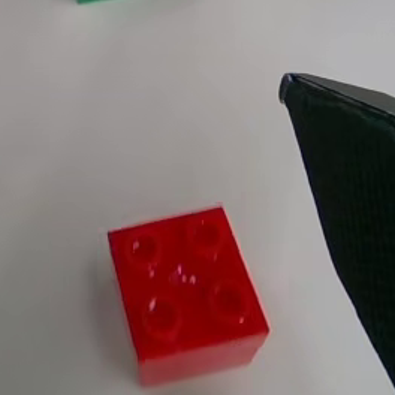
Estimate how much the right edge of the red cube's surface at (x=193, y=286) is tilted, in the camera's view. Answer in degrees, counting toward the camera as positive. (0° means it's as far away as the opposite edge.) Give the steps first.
Normal (right, down, forward): [0.04, -0.35, -0.94]
Result: -2
